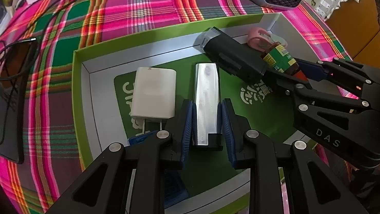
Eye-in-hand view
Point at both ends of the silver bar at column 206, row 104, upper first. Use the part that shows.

column 206, row 63 and column 206, row 146

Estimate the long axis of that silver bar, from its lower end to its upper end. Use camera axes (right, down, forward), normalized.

[0.05, -0.93, 0.36]

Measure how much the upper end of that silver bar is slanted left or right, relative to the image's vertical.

0 deg

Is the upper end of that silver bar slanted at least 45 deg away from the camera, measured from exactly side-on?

no

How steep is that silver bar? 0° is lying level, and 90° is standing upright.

2 deg

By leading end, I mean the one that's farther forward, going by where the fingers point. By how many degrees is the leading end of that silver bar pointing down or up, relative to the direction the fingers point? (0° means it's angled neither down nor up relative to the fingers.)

up by 38 deg

